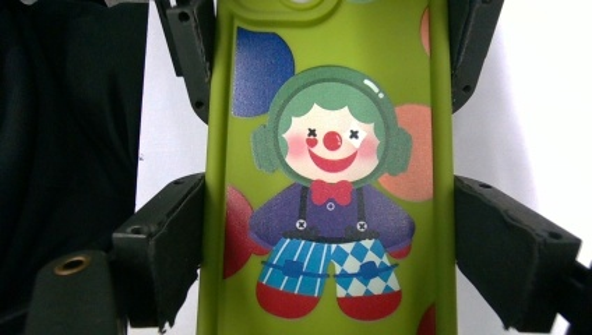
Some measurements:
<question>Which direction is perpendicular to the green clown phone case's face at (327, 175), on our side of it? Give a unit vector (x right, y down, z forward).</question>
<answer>[0.01, -0.15, -0.99]</answer>
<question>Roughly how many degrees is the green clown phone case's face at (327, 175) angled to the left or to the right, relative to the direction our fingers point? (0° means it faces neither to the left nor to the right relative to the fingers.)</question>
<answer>0°.</answer>
